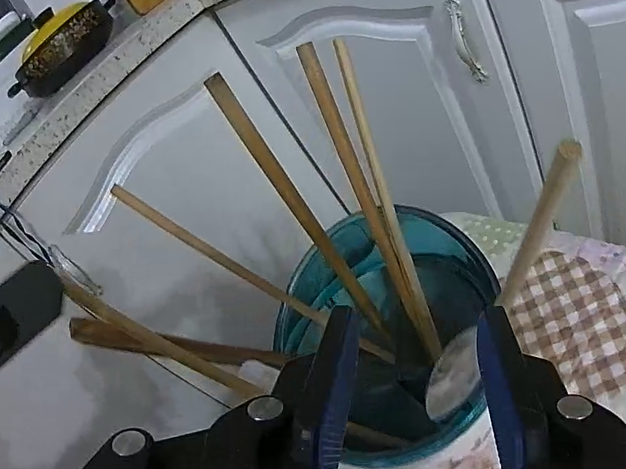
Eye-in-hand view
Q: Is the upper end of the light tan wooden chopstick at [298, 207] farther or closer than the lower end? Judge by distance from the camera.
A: Closer.
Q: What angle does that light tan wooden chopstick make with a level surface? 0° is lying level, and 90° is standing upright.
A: 78 degrees.
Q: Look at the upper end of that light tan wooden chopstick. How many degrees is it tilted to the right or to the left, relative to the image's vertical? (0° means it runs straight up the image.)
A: 34 degrees left.
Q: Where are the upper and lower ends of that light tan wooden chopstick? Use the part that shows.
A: [212, 75] and [390, 336]
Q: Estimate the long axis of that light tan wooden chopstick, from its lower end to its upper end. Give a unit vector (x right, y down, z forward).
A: x=-0.52, y=-0.74, z=-0.43
